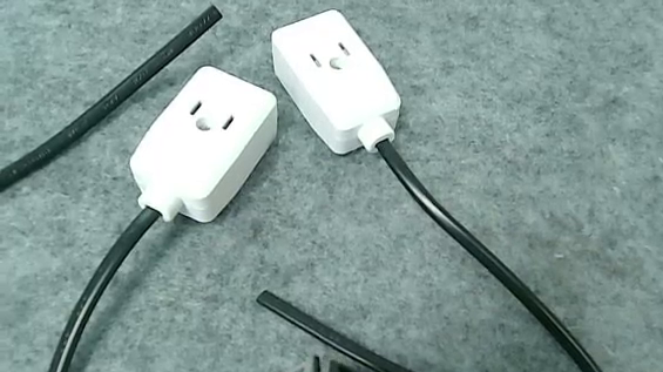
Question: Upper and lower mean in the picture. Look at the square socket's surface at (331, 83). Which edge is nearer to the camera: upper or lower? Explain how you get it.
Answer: Normal (right, down, forward): x=0.04, y=-0.49, z=-0.87
Result: The lower edge

